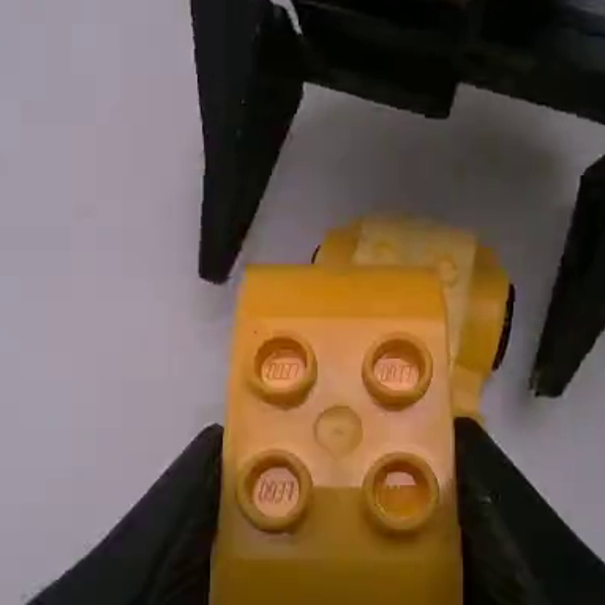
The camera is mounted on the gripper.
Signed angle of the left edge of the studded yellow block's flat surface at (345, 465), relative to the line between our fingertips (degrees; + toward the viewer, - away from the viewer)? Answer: 0
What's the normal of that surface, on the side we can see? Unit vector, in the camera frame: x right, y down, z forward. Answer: (-0.05, -0.33, -0.94)
